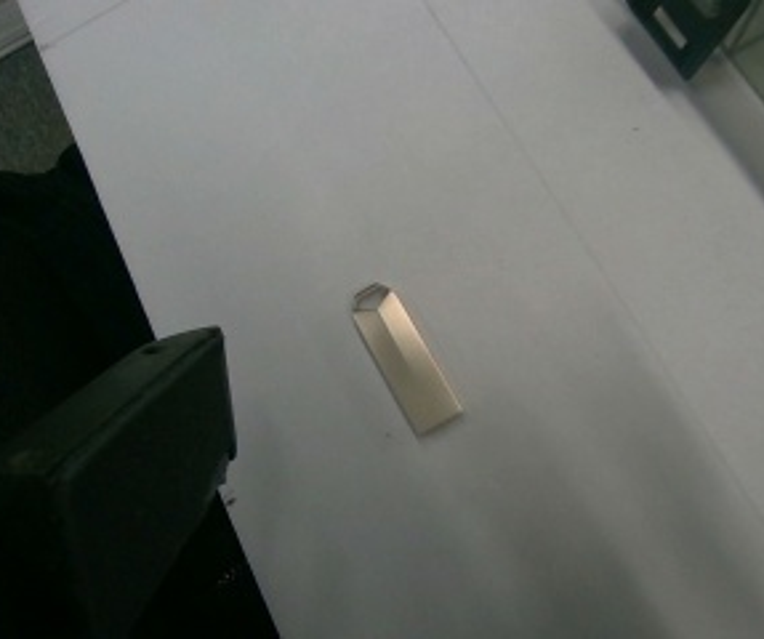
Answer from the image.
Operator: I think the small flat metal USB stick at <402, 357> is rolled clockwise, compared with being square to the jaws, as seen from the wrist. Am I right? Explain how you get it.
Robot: Ends: upper <366, 287>; lower <438, 427>
Axis, lower to upper (right, down, forward): [-0.44, -0.85, 0.29]
Fingers: [0.12, -0.30, 0.95]
Result: no
